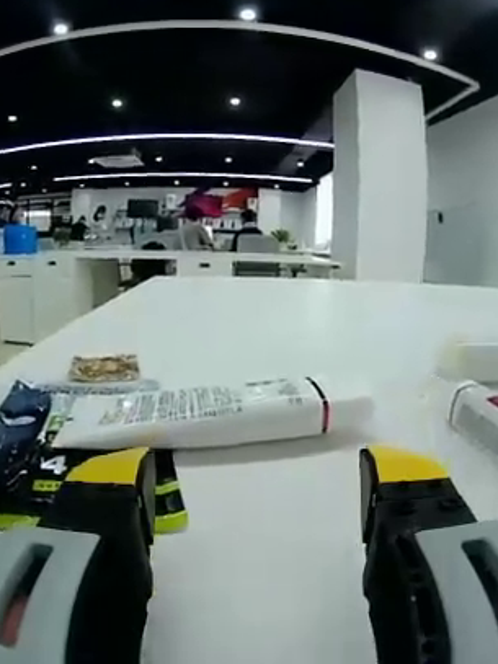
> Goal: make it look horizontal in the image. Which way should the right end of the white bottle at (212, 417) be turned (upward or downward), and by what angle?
turn it 4 degrees down
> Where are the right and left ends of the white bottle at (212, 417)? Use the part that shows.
(371, 396) and (52, 420)
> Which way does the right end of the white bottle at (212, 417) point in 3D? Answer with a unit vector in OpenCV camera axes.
x=0.99, y=-0.09, z=0.07
